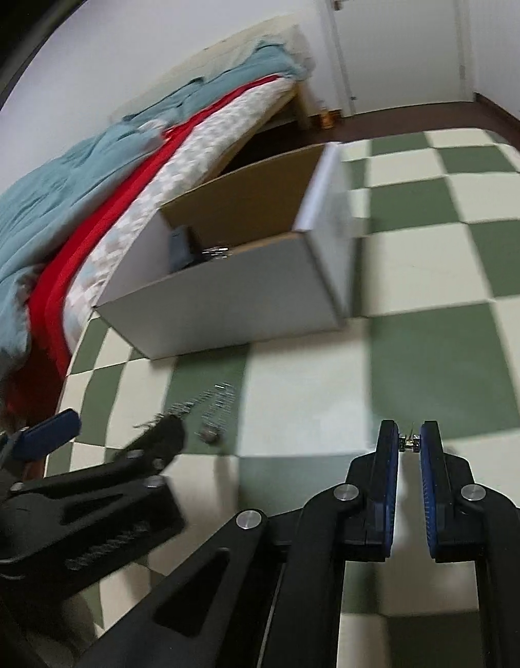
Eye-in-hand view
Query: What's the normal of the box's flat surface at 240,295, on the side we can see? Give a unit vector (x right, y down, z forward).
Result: [-0.17, 0.81, -0.55]
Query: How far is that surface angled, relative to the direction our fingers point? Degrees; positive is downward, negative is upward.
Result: 43
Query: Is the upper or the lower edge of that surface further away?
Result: the lower edge
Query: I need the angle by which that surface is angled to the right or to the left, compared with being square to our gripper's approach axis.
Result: to the right by 7°
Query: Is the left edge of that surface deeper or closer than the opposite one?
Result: deeper
